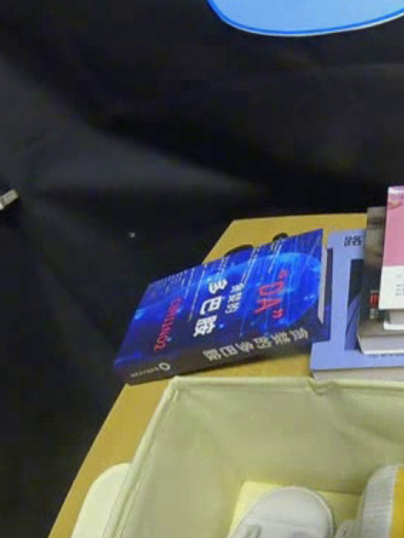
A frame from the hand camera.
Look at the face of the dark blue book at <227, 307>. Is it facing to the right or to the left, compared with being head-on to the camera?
Left

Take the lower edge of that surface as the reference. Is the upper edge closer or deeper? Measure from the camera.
Deeper

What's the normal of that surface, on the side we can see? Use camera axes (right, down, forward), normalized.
(-0.52, -0.72, -0.46)

